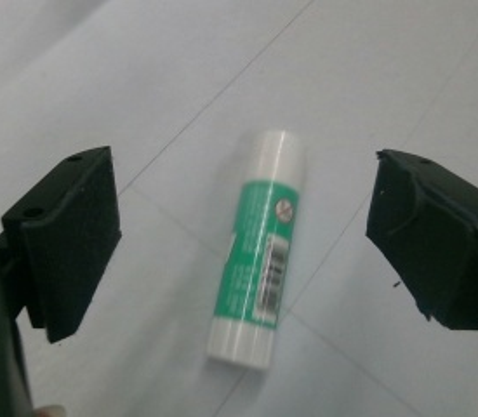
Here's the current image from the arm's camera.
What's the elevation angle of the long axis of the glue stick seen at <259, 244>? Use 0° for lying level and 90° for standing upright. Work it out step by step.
Ends: lower <234, 363>; upper <283, 131>
Axis, upper to lower (right, down, forward): x=-0.22, y=0.91, z=-0.35
Up: x=0.09, y=-0.36, z=-0.93
Result: 1°.
